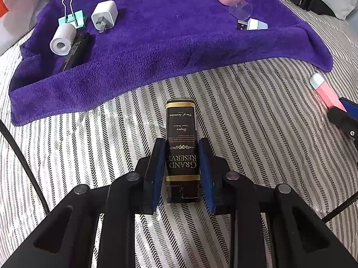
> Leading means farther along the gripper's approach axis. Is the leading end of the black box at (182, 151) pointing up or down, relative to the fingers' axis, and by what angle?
50° up
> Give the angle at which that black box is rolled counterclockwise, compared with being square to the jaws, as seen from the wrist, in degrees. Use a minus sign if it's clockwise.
3
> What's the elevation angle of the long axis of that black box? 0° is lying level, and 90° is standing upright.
6°
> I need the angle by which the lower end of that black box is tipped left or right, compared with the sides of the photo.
2° right
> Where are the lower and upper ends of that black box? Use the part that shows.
(184, 202) and (180, 99)
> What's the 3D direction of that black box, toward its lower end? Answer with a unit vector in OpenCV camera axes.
x=0.03, y=0.98, z=-0.22
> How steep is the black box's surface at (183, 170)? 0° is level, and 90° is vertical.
10°
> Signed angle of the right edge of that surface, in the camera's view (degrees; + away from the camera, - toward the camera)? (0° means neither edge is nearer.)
5
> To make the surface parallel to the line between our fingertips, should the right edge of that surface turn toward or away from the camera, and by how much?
Turn it 3° toward the camera
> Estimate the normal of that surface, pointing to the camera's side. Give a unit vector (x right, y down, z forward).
x=0.05, y=-0.17, z=-0.98
